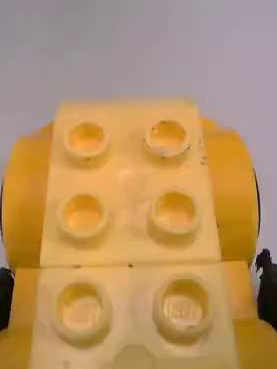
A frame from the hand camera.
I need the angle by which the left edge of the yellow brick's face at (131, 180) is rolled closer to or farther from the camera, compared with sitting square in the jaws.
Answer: 3° closer.
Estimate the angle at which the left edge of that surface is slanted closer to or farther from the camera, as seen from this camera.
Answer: 2° closer.
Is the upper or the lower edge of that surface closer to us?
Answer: Lower.
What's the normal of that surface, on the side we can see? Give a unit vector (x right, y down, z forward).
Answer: x=0.05, y=-0.42, z=-0.91
